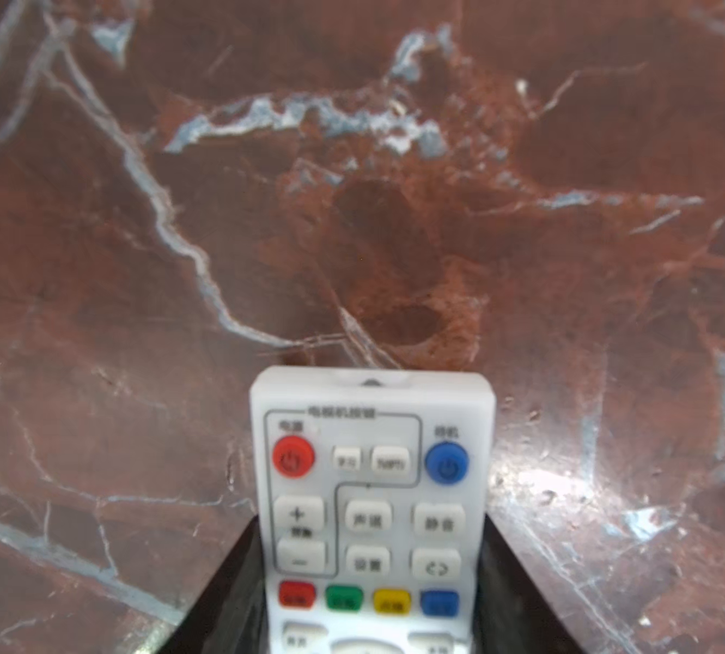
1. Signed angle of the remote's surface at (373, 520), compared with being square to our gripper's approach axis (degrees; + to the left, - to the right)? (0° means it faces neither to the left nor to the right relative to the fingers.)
3
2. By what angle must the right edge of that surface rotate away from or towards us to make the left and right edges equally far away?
turn it 3° away from us
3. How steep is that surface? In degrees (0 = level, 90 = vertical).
4°
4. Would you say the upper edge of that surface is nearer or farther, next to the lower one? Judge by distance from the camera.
nearer
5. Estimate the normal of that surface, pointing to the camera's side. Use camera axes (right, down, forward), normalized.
(-0.06, 0.24, -0.97)
